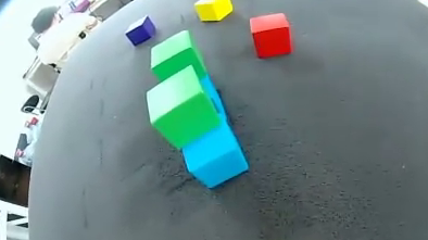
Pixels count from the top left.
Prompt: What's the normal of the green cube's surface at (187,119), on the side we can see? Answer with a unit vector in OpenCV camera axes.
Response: x=0.27, y=0.60, z=-0.75

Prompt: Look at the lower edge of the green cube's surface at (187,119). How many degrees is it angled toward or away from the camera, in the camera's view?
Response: Away from the camera by 37°.

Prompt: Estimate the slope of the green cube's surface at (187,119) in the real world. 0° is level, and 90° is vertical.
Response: 83°.

